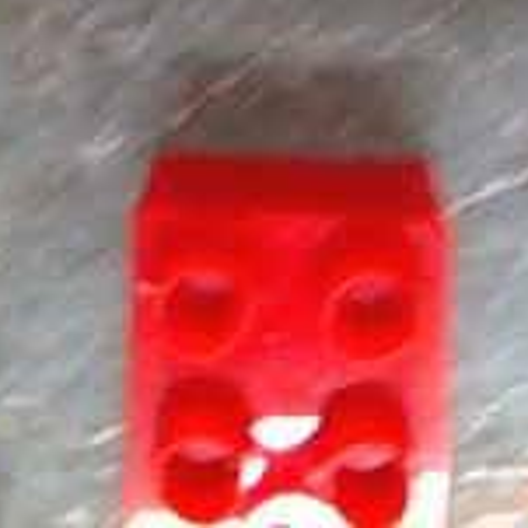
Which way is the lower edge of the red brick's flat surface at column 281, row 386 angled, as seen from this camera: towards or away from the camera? Away
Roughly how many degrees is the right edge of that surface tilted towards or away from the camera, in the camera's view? 1° away
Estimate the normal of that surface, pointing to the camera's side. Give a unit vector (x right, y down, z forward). (0.01, 0.34, -0.94)
